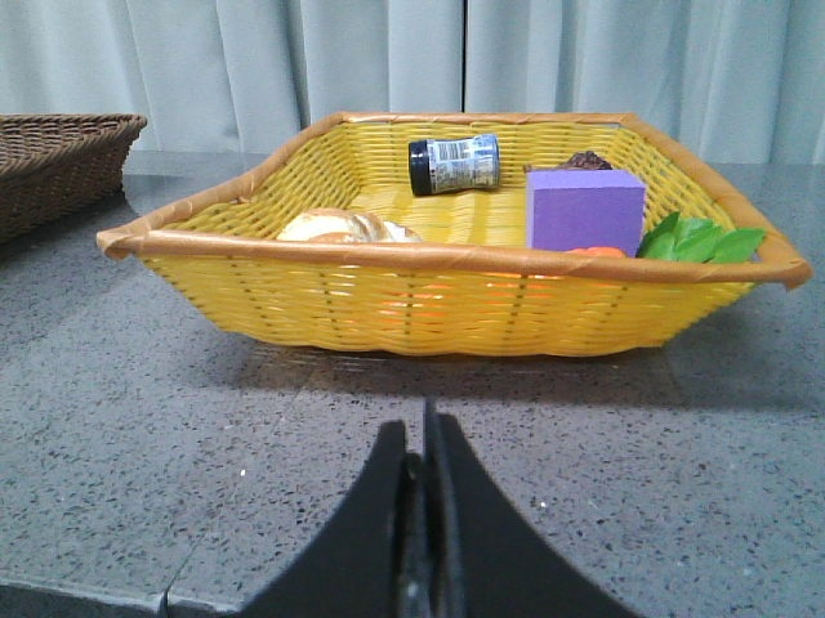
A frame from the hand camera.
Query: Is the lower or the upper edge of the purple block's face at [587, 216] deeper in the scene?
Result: The lower edge
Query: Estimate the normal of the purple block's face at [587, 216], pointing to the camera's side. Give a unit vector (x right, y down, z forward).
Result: [-0.10, 0.38, -0.92]
